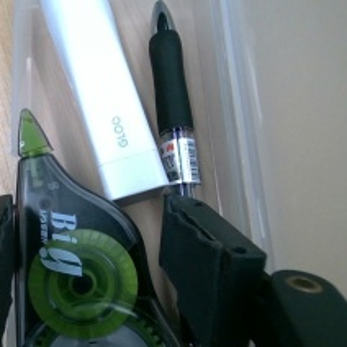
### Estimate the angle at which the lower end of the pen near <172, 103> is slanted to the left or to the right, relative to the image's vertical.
to the right by 8 degrees

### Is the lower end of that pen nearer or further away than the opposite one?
nearer

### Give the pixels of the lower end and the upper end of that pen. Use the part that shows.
<184, 196> and <157, 0>

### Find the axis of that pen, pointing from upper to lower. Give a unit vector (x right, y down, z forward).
x=0.13, y=0.95, z=-0.28

